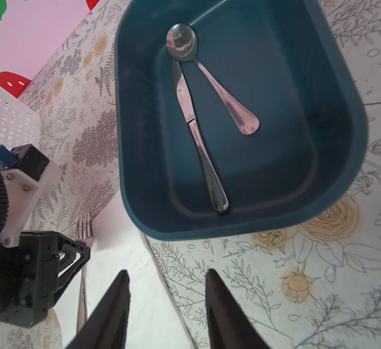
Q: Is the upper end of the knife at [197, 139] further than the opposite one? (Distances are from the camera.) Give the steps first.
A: Ends: upper [171, 60]; lower [222, 213]
Axis, lower to upper (right, down, forward): (-0.28, -0.90, 0.34)
Result: yes
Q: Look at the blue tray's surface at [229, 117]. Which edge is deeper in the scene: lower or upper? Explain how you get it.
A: Normal (right, down, forward): (-0.45, -0.18, -0.87)
Result: upper
